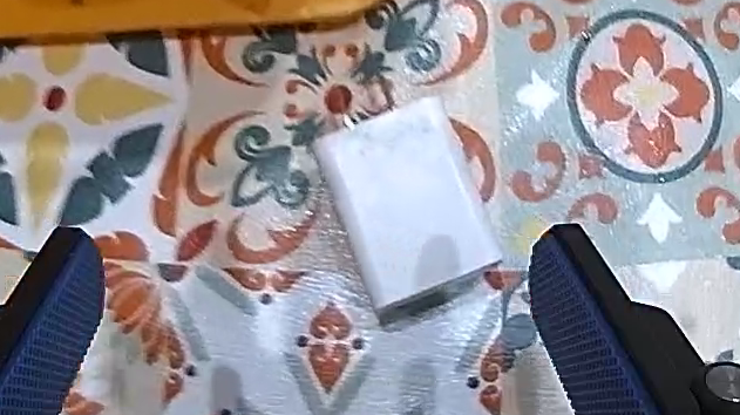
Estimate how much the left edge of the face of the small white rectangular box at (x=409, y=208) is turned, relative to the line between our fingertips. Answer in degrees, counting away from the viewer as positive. 9
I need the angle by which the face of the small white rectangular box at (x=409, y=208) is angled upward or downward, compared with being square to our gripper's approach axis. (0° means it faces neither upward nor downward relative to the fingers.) 37° up
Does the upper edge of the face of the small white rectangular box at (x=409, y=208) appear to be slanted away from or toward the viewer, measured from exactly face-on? Away
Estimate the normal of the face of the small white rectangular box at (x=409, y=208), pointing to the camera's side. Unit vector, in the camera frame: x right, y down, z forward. [-0.08, -0.17, -0.98]
